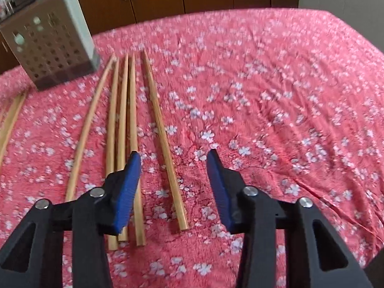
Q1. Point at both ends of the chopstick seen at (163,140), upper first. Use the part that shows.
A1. (145,49) and (185,229)

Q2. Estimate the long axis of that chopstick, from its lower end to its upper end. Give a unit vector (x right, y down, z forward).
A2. (-0.27, -0.81, 0.52)

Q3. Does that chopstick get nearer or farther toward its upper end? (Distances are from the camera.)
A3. Farther

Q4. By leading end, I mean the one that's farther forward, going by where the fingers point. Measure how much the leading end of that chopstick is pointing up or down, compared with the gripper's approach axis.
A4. Up by 31 degrees

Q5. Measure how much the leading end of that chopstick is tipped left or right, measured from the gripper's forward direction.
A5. Left by 14 degrees

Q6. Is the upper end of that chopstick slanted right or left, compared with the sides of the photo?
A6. Left

